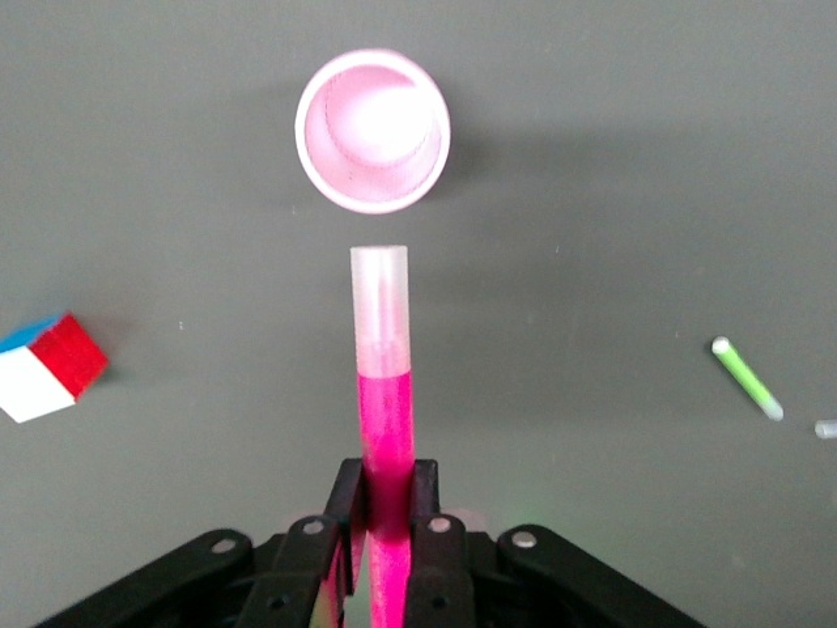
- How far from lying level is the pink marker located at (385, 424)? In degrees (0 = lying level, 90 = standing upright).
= 24°
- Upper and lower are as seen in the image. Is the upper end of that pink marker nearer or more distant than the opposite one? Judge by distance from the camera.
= nearer
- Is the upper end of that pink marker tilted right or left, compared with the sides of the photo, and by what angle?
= left by 2°
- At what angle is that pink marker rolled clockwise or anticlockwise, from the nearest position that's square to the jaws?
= 0°
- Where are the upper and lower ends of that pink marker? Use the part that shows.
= (379, 247) and (392, 627)
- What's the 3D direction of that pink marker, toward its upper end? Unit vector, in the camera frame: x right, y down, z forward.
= [-0.02, -0.99, -0.10]
